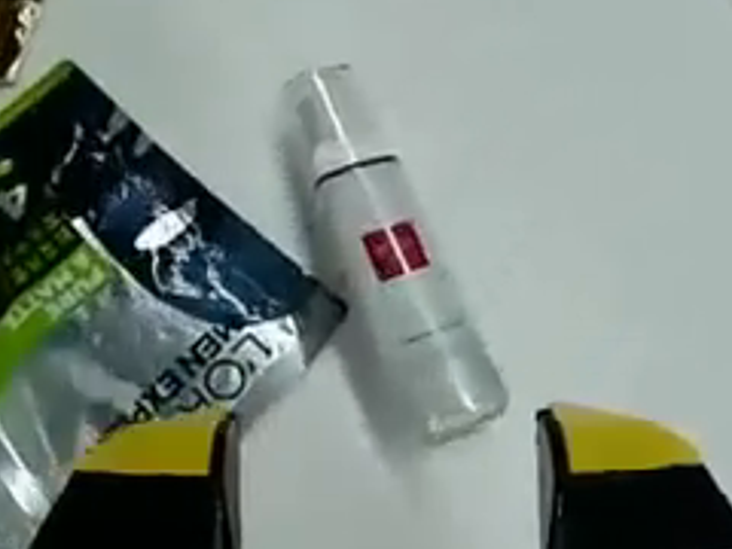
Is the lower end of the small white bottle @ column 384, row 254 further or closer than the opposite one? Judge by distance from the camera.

closer

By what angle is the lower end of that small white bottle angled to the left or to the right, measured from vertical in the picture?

23 degrees to the right

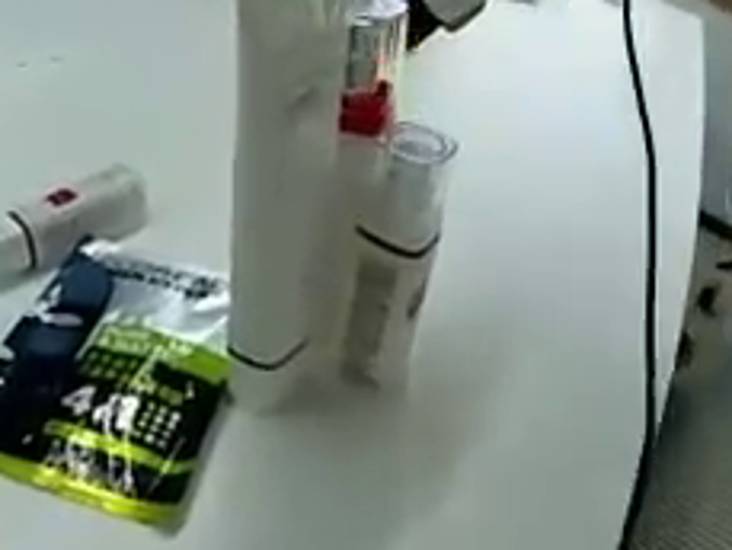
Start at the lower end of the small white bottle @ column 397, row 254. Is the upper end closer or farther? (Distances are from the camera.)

closer

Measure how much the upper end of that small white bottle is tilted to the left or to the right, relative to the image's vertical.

12 degrees to the right

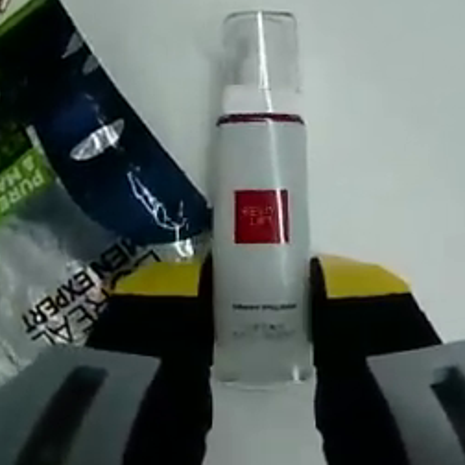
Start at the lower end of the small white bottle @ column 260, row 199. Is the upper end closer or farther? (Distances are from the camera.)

farther

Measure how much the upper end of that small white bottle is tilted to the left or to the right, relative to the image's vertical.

1 degree to the left

